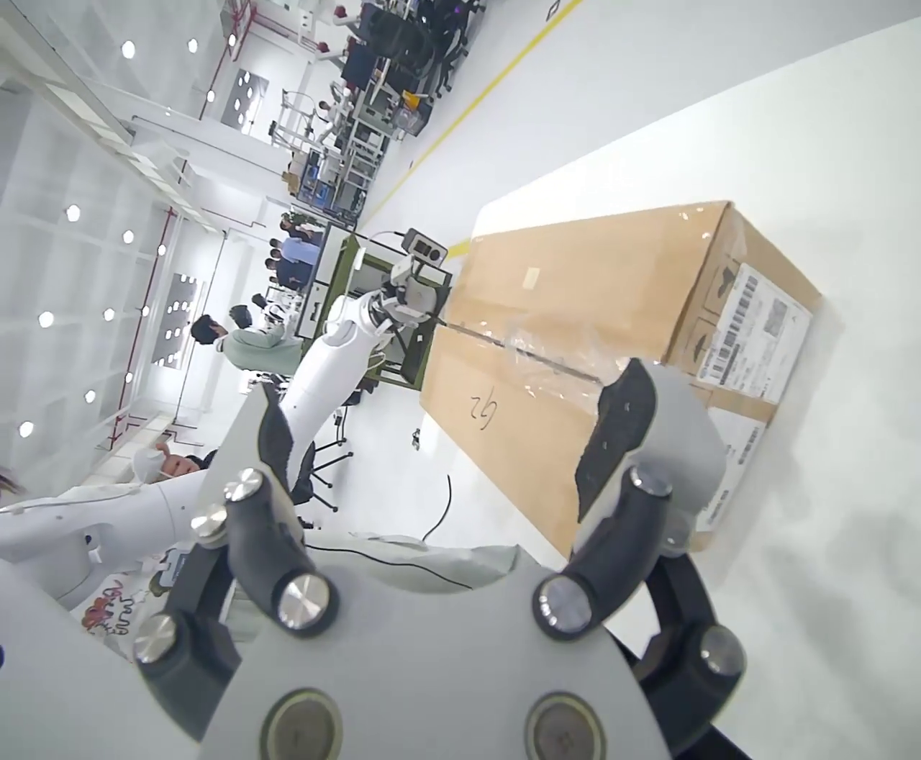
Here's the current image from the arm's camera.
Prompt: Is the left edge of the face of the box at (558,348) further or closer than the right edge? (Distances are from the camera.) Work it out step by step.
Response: Normal (right, down, forward): x=-0.85, y=-0.18, z=-0.49
Result: further

